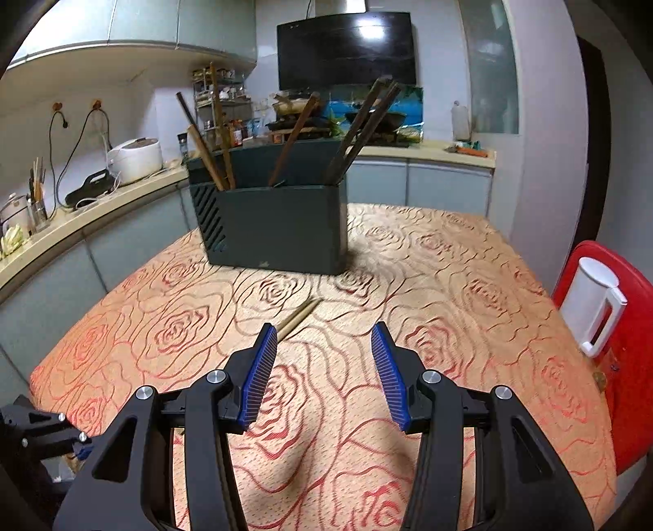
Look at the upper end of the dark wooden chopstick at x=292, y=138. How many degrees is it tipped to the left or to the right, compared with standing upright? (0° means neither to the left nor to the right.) right by 30°
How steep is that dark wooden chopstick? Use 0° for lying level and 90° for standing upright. 50°
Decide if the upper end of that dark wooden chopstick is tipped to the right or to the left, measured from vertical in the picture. right
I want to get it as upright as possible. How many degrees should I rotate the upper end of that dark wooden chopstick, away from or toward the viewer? turn it away from the viewer by 30°
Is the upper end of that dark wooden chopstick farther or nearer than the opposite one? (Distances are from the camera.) nearer
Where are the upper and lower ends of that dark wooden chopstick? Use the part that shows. x=317, y=92 and x=269, y=185
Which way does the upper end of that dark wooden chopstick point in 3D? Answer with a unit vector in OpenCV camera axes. [0.47, -0.49, -0.73]
